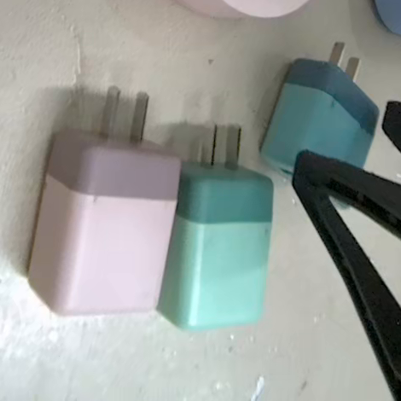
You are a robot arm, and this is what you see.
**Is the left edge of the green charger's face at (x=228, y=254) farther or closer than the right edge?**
Closer.

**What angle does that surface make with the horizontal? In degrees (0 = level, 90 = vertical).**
2°.

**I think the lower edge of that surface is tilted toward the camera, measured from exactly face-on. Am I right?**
No.

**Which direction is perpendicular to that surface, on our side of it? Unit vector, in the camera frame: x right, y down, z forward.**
[0.62, 0.26, -0.74]

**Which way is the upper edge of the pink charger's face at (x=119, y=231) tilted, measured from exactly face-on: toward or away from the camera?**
Toward the camera.

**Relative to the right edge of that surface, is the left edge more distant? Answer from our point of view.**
No.

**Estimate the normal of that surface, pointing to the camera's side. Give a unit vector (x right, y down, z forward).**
[0.62, 0.26, -0.74]

